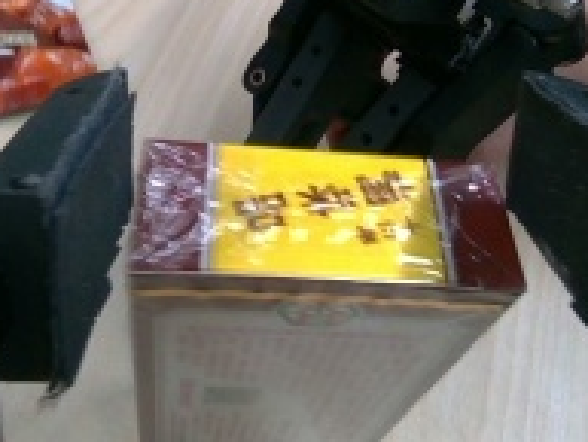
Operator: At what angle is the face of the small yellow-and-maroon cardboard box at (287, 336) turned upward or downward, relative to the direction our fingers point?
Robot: Down by 19 degrees
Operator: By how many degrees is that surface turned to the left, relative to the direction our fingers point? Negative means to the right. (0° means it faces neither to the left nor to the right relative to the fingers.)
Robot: -2
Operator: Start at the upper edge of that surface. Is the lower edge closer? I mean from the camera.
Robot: No
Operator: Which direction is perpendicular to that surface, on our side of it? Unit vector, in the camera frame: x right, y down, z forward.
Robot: (0.06, 0.75, -0.66)
